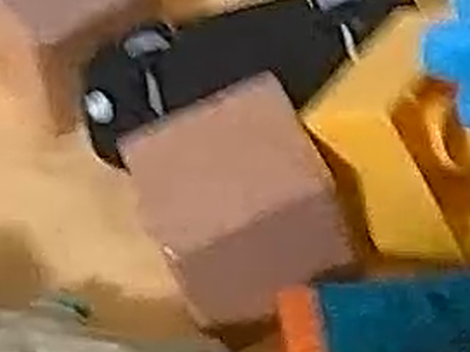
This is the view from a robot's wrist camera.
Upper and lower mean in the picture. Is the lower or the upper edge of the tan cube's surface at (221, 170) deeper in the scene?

Upper

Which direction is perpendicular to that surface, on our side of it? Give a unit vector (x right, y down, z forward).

(-0.28, -0.61, -0.74)

